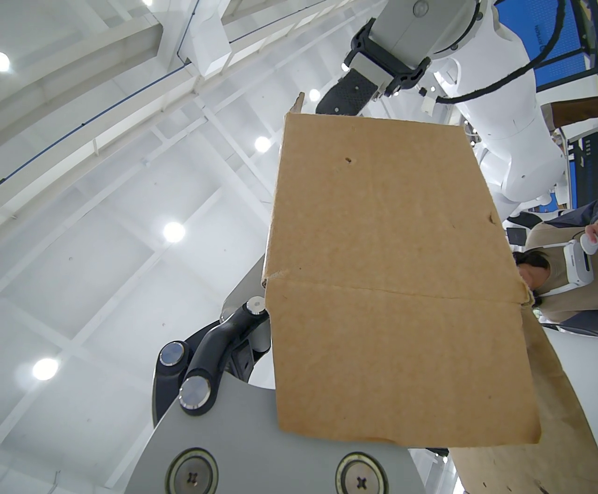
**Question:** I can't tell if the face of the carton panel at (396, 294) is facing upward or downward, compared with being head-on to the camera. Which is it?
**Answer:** Upward.

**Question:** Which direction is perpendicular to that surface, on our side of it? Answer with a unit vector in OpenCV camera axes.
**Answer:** x=0.03, y=-0.38, z=-0.92

